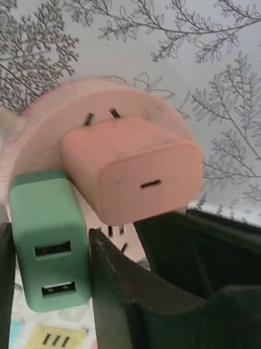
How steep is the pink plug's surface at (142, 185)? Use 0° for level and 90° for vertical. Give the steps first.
Normal (right, down, forward): x=0.42, y=0.36, z=-0.83
Up: x=0.45, y=0.36, z=-0.82
Result: 2°
